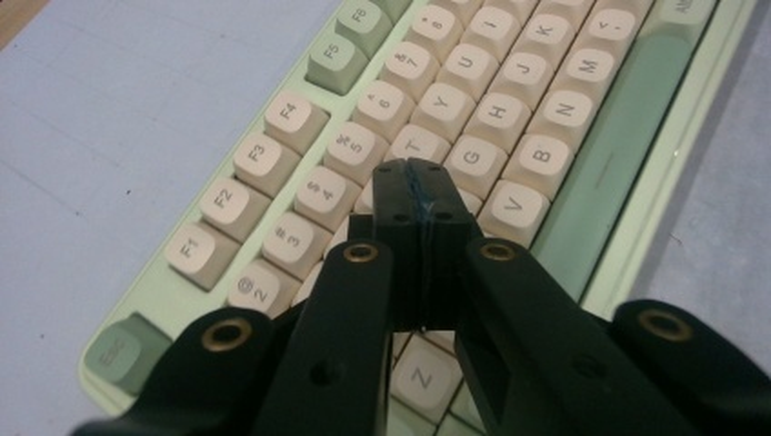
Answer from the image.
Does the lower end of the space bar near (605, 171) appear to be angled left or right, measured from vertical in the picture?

Left.

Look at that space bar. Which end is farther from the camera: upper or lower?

The upper end.

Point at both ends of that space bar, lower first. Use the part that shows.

(549, 287) and (673, 32)

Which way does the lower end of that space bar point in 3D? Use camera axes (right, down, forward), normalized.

x=-0.51, y=0.83, z=-0.21

